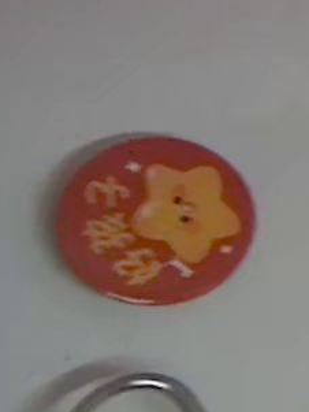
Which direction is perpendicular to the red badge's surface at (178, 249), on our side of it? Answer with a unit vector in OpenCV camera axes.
(0.45, -0.38, -0.81)
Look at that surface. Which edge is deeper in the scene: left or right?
right
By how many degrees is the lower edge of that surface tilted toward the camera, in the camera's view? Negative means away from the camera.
24
